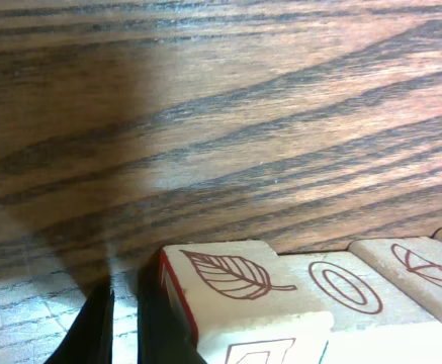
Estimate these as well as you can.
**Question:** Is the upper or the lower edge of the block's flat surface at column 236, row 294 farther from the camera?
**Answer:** the upper edge

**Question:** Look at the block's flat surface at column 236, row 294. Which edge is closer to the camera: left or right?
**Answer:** the left edge

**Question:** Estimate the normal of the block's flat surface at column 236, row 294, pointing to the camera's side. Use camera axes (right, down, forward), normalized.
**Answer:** x=0.13, y=-0.92, z=-0.37

